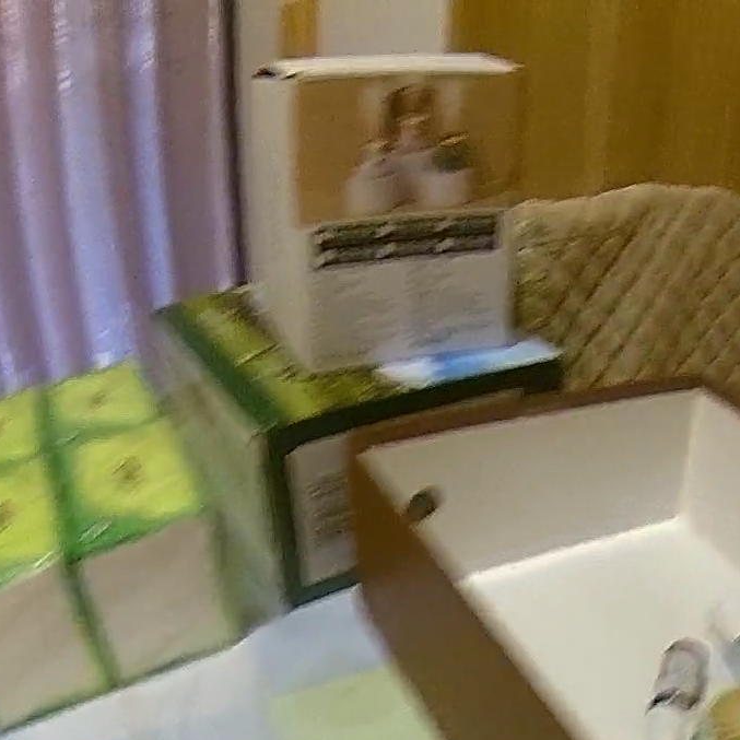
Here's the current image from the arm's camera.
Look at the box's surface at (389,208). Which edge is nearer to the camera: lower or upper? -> upper
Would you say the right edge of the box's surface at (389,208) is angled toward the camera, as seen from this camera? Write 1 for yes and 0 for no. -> 0
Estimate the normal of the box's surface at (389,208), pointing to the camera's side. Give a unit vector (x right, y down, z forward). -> x=0.27, y=0.36, z=-0.89
